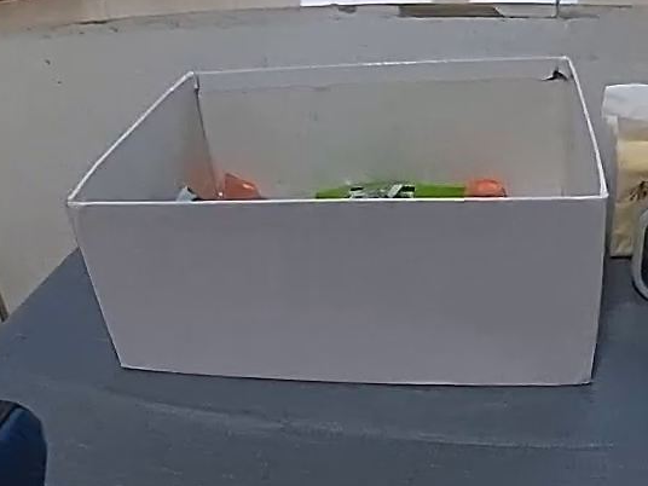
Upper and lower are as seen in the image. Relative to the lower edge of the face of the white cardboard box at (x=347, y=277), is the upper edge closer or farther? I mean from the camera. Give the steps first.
Normal (right, down, forward): x=-0.19, y=0.54, z=-0.82
Result: closer
